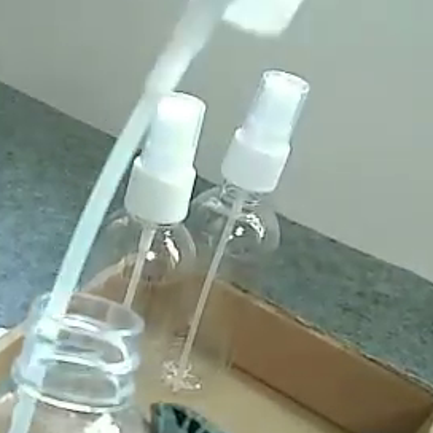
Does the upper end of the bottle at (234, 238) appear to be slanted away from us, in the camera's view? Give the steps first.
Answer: Ends: upper (282, 72); lower (189, 395)
Axis, lower to upper (right, down, forward): x=0.23, y=-0.88, z=-0.41
Result: no
